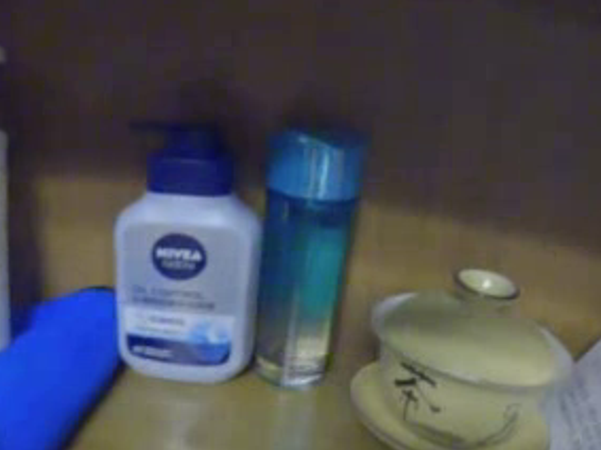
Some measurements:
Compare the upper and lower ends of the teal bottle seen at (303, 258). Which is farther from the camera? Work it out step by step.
Ends: lower (289, 386); upper (317, 132)
Axis, upper to lower (right, down, forward): x=-0.09, y=0.94, z=0.33
Result: lower
